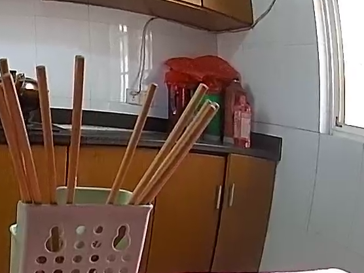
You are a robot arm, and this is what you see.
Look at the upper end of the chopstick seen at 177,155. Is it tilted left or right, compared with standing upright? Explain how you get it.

Ends: upper 213,101; lower 139,208
Axis, lower to upper (right, down, forward): x=0.59, y=-0.81, z=-0.01
Up: x=0.11, y=-0.99, z=-0.01
Result: Right.

